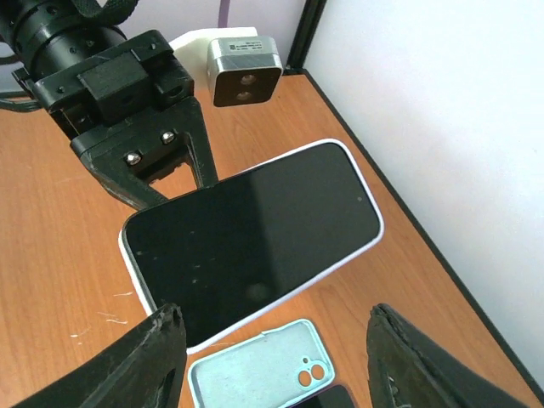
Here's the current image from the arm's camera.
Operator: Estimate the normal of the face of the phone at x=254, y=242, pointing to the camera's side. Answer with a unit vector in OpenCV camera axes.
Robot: [0.39, -0.23, -0.89]
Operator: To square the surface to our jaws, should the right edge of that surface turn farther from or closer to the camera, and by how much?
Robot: turn it closer to the camera by 24 deg
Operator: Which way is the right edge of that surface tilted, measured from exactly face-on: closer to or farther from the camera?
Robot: farther
